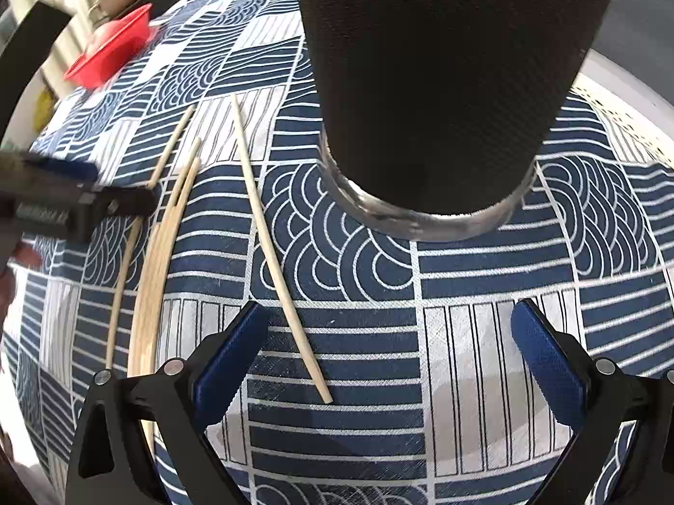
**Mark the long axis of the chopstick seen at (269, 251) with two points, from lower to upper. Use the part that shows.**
(329, 403) and (233, 93)

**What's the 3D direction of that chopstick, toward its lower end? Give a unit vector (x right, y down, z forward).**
[0.37, 0.84, -0.40]

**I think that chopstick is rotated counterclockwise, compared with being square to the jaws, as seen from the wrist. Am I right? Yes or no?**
Yes

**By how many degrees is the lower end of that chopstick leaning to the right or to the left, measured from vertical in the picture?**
17 degrees to the right

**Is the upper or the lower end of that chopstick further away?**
The upper end

